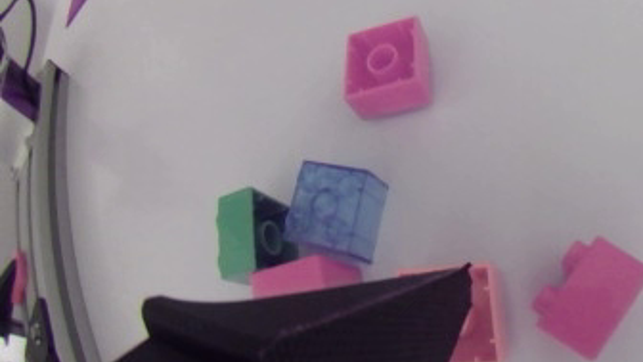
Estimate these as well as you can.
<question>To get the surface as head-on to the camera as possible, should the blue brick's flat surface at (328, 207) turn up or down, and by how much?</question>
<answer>Turn it down by 17 degrees</answer>
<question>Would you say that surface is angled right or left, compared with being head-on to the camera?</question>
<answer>Left</answer>
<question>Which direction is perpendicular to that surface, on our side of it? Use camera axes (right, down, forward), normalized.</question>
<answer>(-0.49, -0.32, -0.81)</answer>
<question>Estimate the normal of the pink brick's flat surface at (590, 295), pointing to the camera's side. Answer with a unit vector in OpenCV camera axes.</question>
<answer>(-0.51, -0.30, -0.80)</answer>
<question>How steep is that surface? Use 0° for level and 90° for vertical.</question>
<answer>1 degree</answer>
